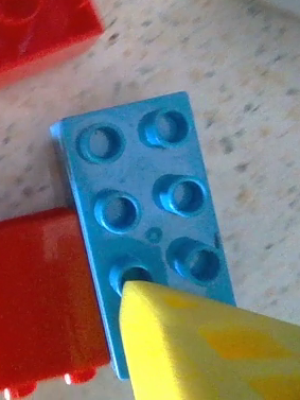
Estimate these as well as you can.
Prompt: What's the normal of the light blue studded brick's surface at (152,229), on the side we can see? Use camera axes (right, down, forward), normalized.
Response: [0.31, 0.08, -0.95]

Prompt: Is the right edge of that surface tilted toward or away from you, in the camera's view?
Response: away from me

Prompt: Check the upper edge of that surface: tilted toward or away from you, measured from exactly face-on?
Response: toward me

